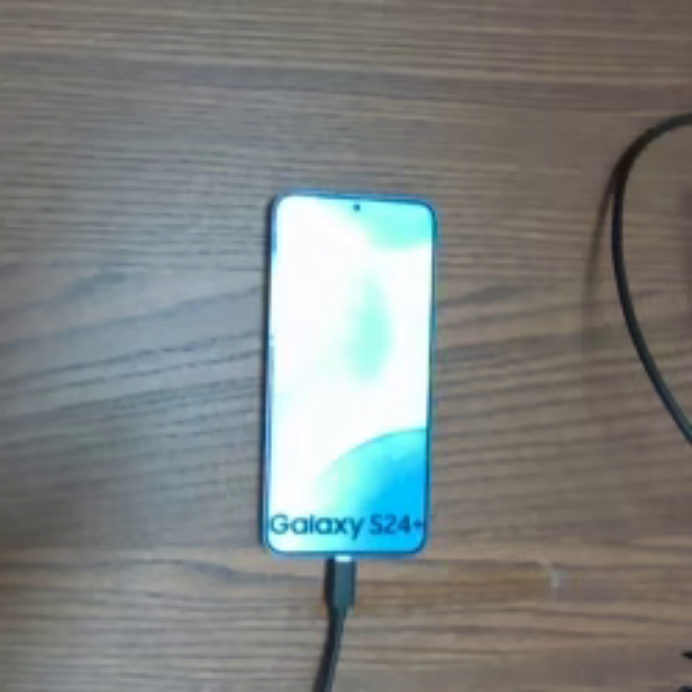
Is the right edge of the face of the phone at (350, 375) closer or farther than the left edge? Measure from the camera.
farther
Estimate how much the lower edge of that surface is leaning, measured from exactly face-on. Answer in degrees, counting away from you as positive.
-1
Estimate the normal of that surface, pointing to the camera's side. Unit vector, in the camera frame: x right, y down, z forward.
(0.32, -0.04, -0.95)
